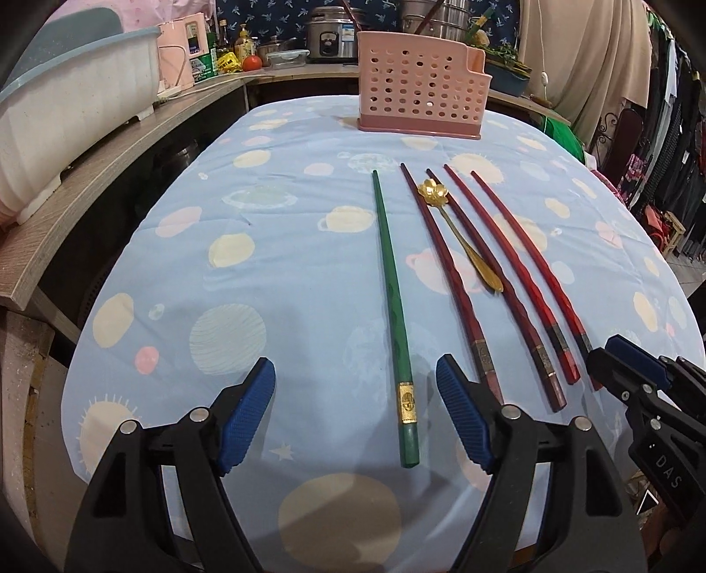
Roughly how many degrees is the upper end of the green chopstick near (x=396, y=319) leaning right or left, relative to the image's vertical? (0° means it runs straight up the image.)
left by 7 degrees
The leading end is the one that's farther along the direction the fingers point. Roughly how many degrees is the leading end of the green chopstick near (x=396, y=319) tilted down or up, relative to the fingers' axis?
up by 36 degrees
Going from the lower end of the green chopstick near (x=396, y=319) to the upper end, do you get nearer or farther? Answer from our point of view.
farther
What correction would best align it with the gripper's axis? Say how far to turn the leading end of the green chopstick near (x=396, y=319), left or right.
turn it right by 1 degree
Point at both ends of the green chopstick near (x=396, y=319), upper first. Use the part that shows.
(x=374, y=170) and (x=410, y=467)
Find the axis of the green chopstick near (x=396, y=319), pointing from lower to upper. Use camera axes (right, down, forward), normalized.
x=-0.02, y=-0.78, z=0.63
